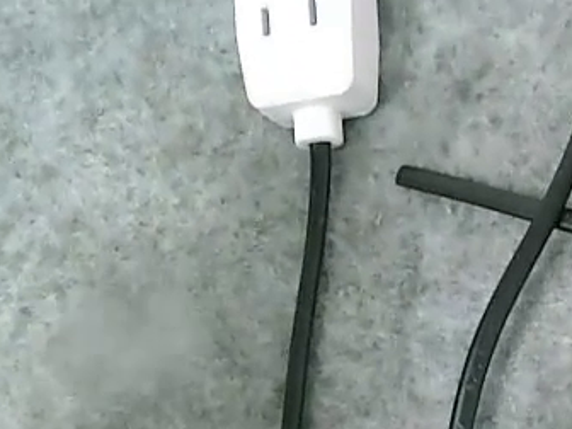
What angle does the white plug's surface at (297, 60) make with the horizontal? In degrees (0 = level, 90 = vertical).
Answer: 16°
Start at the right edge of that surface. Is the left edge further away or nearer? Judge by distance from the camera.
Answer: further away
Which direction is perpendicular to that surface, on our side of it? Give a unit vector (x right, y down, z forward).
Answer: x=-0.43, y=0.01, z=-0.90
